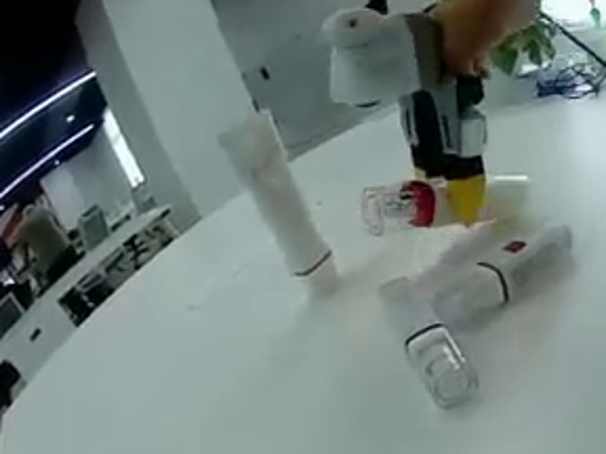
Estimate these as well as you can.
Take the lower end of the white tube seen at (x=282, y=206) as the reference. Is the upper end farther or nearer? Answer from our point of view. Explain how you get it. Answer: Ends: upper (x=240, y=121); lower (x=327, y=290)
Axis, lower to upper (right, down, forward): (-0.46, -0.86, -0.24)
Result: nearer
